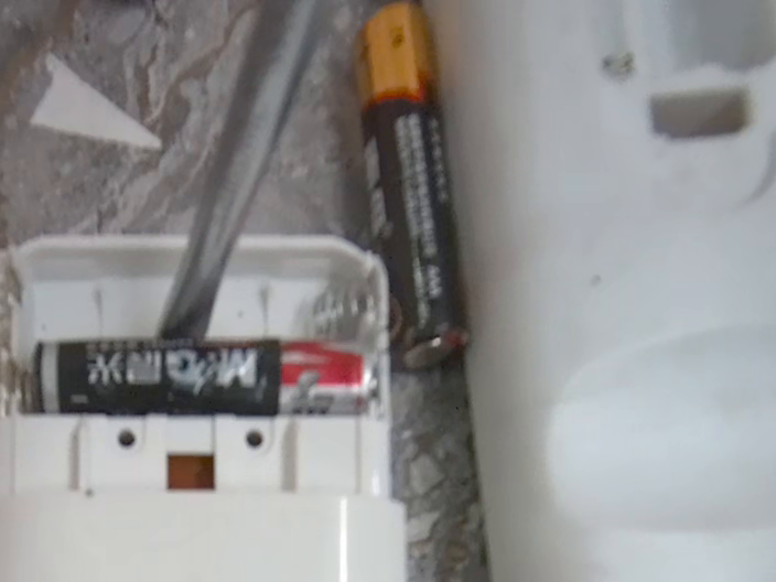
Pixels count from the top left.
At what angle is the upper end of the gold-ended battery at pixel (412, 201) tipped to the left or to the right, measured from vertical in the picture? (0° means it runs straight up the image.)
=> to the left by 7°
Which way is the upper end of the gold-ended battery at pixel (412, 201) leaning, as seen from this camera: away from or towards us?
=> away from us
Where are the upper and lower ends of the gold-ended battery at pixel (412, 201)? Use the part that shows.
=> (389, 4) and (431, 366)
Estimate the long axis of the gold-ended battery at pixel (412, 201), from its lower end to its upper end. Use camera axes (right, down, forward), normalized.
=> [-0.16, -0.88, 0.45]
